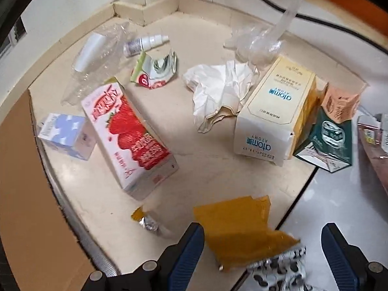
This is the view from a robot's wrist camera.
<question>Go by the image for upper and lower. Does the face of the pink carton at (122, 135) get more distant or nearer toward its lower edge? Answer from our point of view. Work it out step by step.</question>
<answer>Normal (right, down, forward): (-0.10, -0.47, -0.88)
Result: Nearer</answer>
